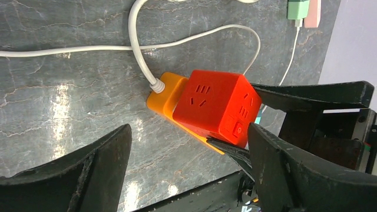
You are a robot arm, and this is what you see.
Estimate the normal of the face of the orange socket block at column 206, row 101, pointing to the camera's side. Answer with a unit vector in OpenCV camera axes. [-0.55, -0.39, -0.74]
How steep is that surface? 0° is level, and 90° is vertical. 88 degrees
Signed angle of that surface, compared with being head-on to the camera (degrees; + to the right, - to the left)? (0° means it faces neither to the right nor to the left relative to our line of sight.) -32
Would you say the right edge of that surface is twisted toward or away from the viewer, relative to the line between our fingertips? Toward
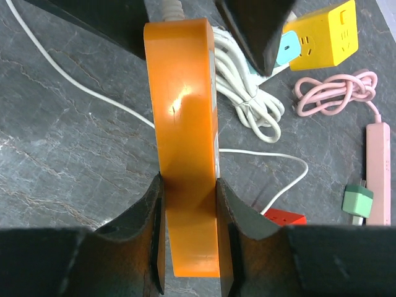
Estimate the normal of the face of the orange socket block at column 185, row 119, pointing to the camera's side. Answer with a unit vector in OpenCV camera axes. [-0.08, 0.30, -0.95]
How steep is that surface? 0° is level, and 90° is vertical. 38 degrees
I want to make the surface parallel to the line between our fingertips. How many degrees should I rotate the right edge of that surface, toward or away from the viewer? Turn it 5 degrees away from the viewer
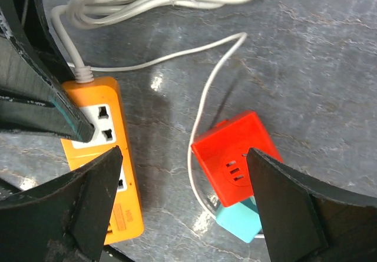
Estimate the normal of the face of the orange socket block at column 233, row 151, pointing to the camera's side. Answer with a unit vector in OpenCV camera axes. [-0.15, 0.09, -0.98]
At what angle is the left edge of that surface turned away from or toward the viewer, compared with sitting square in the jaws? 9 degrees away
